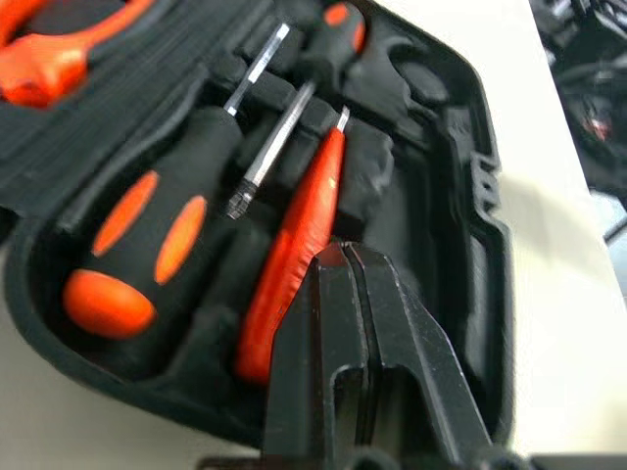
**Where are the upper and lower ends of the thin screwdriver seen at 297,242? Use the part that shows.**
353,110 and 239,377

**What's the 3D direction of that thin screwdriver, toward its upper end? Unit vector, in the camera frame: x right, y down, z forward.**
[0.29, -0.72, 0.63]

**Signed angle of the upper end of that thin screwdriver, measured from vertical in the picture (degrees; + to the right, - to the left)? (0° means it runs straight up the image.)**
23

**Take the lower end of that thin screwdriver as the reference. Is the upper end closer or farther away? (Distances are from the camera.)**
farther away

